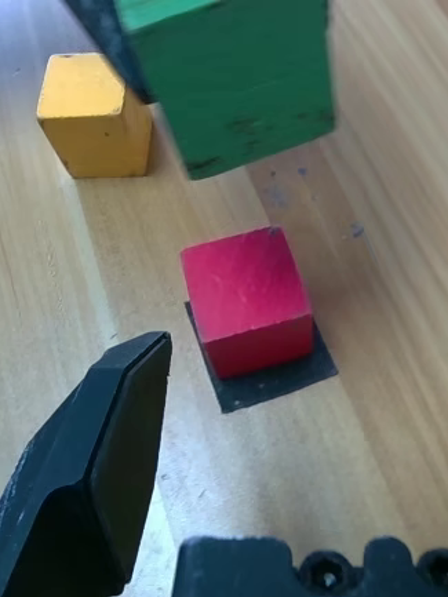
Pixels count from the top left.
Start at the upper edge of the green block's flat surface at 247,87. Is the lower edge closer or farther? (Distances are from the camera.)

Farther.

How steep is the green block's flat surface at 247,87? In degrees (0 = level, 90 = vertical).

87°.

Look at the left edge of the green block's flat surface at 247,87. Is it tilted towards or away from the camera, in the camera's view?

Towards.

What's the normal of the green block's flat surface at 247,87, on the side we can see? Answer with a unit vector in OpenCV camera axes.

[0.22, 0.83, -0.52]

